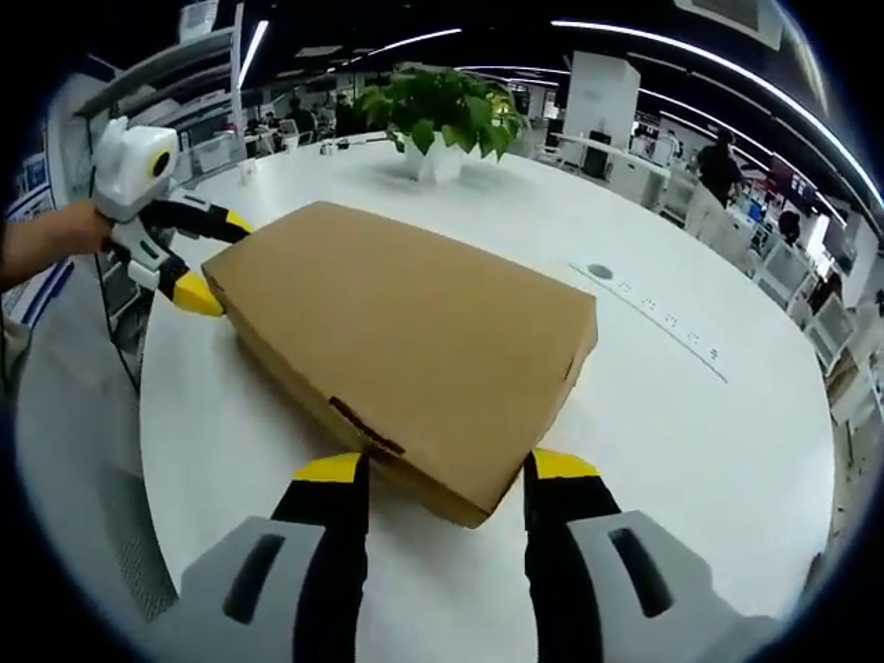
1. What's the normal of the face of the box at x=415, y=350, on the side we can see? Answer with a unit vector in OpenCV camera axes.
[0.02, -0.70, -0.72]
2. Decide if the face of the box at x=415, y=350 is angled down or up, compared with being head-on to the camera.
up
